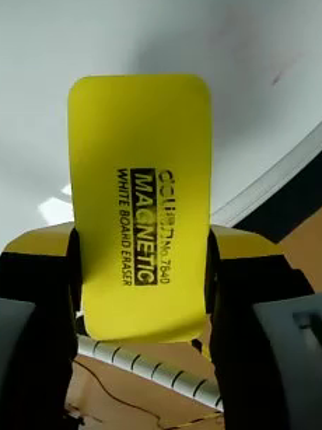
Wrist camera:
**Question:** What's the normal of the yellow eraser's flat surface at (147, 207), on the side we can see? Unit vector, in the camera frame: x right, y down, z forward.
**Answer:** (0.05, 0.31, -0.95)

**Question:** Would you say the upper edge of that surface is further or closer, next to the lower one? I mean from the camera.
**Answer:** closer

